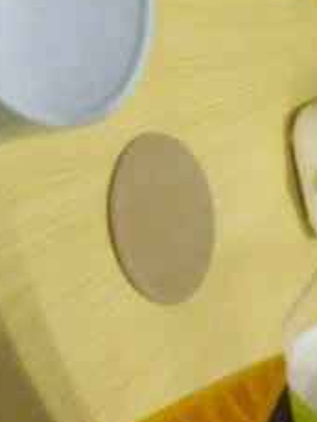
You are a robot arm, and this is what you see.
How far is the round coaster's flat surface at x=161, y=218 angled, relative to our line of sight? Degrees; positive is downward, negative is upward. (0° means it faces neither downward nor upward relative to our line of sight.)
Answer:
-7
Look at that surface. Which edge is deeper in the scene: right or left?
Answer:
right
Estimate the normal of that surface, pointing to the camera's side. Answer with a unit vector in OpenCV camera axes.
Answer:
(0.88, -0.07, -0.48)
